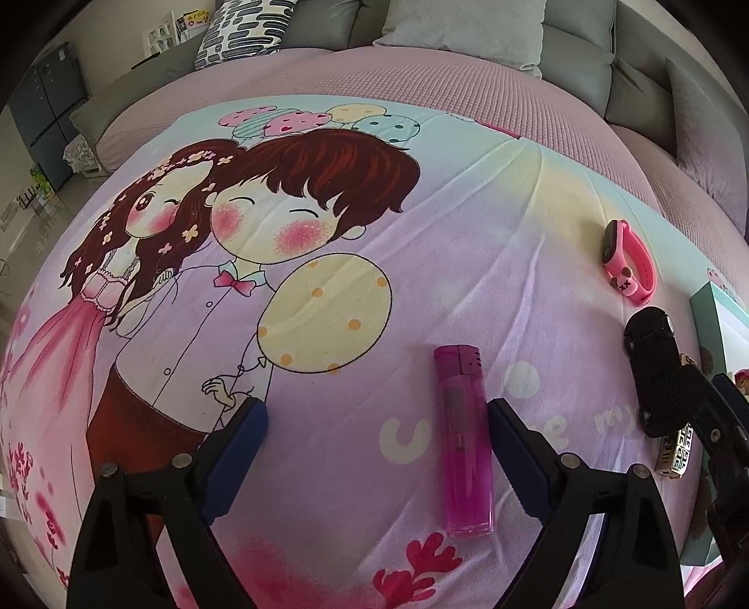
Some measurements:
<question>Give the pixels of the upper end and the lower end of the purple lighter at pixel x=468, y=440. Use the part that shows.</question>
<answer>x=458, y=344 and x=470, y=536</answer>
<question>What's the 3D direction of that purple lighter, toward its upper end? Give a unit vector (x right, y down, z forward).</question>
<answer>x=-0.02, y=-0.87, z=0.50</answer>
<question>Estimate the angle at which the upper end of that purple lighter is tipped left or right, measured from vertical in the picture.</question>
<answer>4° left.</answer>
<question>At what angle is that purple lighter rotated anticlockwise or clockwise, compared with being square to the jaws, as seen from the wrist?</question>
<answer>1° anticlockwise.</answer>
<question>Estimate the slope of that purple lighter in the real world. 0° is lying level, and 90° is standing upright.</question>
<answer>1°.</answer>
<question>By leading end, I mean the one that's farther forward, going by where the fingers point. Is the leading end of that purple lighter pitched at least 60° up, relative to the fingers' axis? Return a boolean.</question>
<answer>False</answer>
